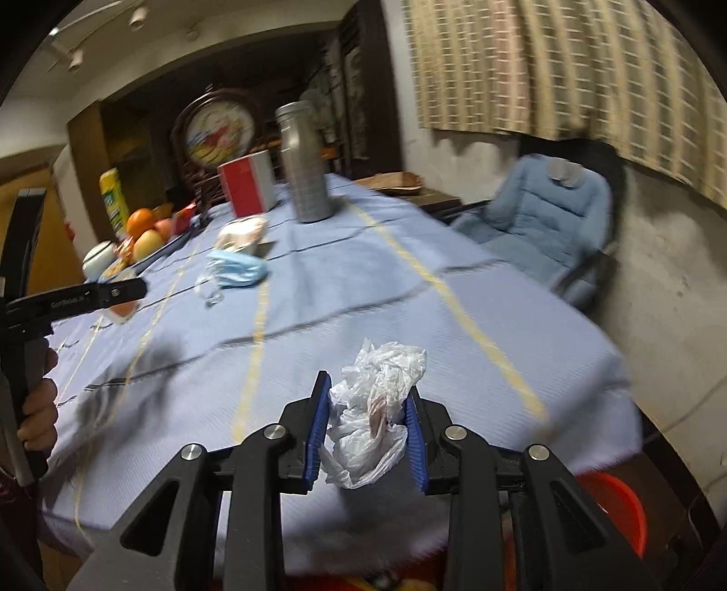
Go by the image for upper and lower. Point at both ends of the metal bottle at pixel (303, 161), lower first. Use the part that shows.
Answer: (314, 221) and (293, 102)
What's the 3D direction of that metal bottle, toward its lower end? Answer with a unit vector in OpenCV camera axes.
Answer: [0.15, 0.89, 0.42]
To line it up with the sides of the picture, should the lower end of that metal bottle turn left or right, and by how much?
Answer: Turn it 10 degrees left
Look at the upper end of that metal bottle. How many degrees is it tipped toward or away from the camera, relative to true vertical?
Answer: 8 degrees away
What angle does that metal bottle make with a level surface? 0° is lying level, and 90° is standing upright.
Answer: 81 degrees
